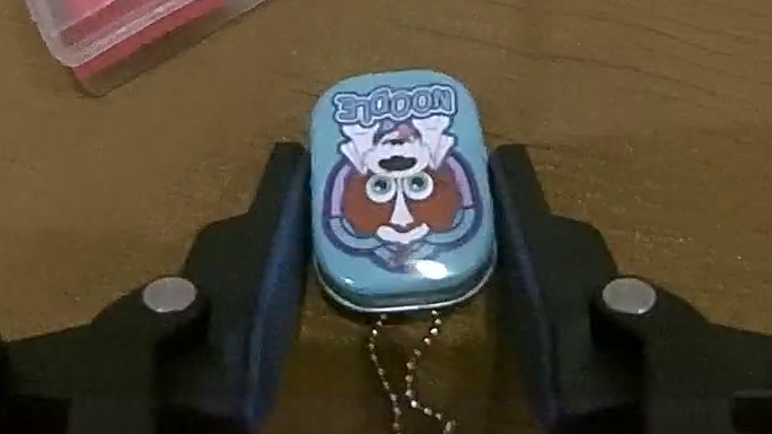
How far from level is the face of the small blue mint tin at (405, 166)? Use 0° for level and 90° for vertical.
1 degree.

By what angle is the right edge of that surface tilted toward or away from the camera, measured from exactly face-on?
1 degree toward the camera.

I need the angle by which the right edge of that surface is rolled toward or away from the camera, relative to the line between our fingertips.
2 degrees toward the camera.

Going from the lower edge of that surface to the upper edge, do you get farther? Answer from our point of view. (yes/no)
Yes.

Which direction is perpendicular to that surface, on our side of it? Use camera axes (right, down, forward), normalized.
(-0.05, -0.34, -0.94)

